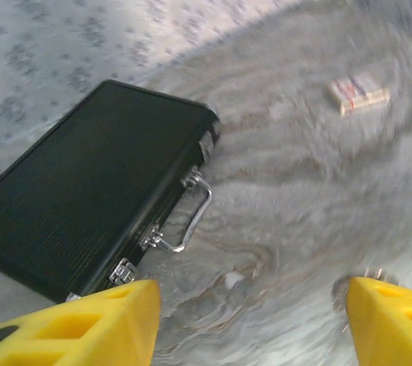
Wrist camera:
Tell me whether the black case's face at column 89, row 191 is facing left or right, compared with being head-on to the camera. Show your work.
Normal (right, down, forward): [-0.15, -0.56, -0.81]
Result: left
